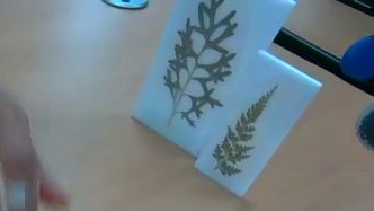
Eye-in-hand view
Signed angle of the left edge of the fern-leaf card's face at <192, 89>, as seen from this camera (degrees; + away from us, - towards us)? 22
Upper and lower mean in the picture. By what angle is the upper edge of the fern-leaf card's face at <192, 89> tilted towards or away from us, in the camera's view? Towards by 3°.
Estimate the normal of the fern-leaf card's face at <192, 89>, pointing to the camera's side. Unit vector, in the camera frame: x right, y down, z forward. x=-0.37, y=0.07, z=-0.92
